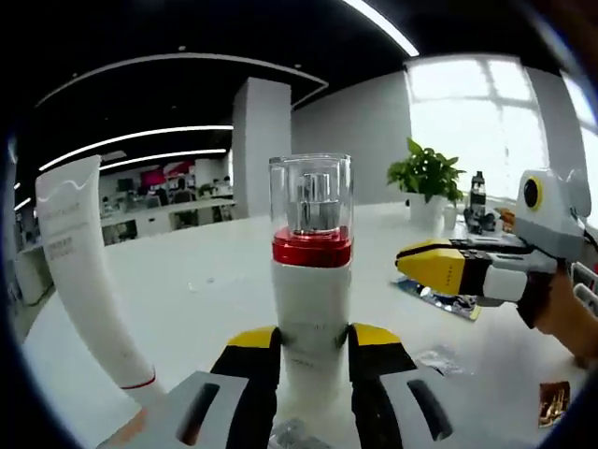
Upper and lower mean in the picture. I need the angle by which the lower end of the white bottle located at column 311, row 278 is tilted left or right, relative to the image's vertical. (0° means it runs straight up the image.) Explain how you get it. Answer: Ends: lower column 312, row 400; upper column 310, row 154
Result: 0°
